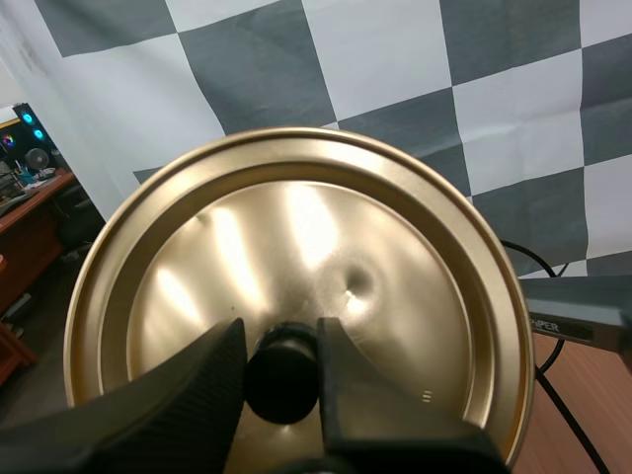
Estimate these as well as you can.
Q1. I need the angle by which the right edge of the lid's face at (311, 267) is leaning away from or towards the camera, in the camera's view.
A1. 4° towards the camera

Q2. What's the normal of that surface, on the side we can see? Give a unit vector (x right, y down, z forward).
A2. (-0.06, -0.06, -1.00)

